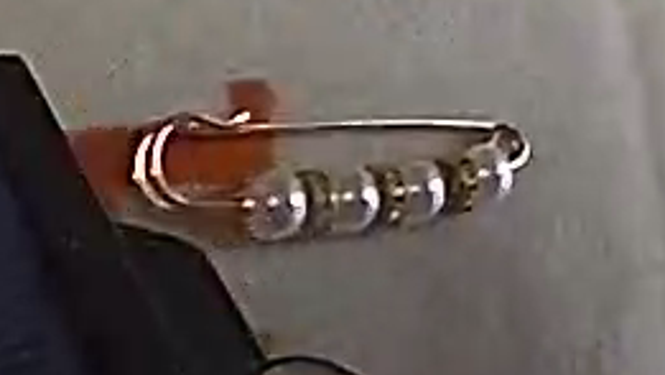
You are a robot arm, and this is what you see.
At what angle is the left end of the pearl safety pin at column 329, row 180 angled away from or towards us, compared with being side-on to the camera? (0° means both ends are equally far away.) Towards us by 31 degrees.
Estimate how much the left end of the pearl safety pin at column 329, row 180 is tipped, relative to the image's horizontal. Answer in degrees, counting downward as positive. 2
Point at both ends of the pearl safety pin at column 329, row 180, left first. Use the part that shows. column 127, row 185 and column 530, row 168
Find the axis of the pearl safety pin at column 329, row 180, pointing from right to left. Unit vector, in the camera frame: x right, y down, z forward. x=-0.86, y=0.01, z=-0.51
